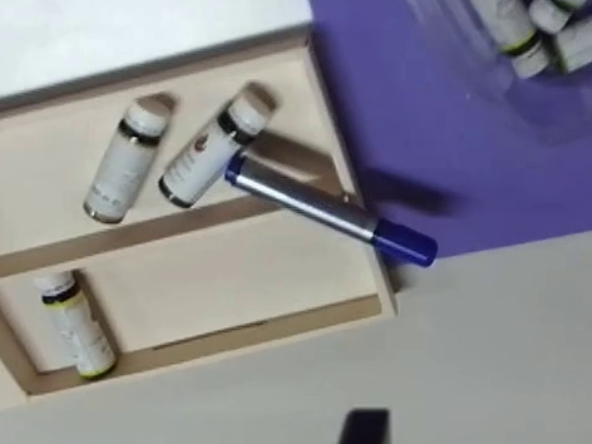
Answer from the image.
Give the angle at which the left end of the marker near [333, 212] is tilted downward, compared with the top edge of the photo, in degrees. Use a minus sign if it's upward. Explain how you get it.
Ends: left [228, 164]; right [434, 258]
Result: -25
